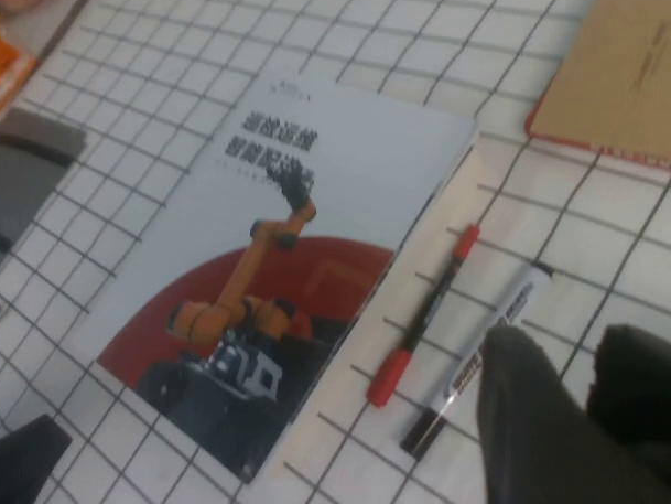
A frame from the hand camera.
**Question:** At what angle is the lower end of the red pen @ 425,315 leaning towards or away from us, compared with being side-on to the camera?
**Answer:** Towards us by 12 degrees

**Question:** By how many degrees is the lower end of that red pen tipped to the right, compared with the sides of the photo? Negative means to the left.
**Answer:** -30

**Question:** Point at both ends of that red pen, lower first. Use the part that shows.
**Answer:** 373,404 and 477,226

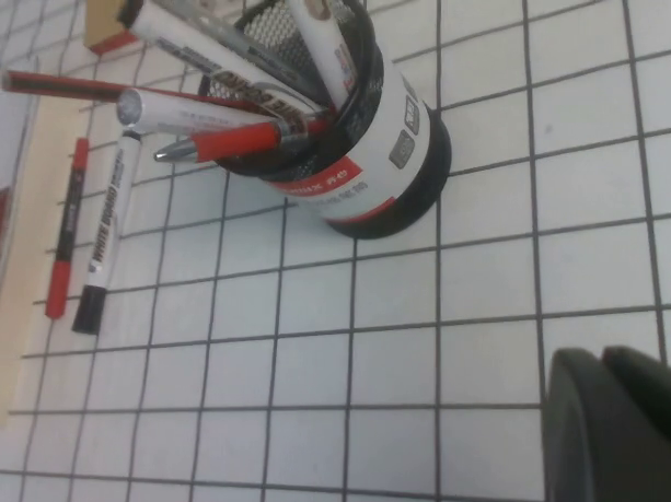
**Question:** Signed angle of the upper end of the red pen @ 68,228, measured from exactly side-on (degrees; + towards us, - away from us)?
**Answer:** -23

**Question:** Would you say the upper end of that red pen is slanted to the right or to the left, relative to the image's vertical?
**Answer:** To the right

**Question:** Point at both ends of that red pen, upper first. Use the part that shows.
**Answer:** 83,138 and 53,318

